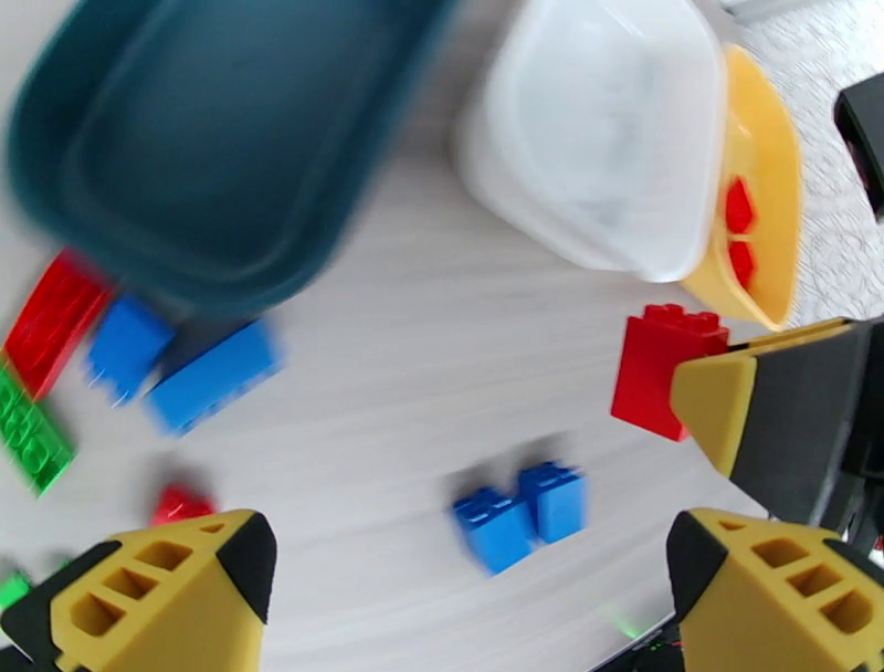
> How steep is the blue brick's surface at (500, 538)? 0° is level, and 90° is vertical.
1 degree
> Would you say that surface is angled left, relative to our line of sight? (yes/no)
no
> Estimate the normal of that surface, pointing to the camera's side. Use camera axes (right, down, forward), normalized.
[0.43, 0.06, -0.90]
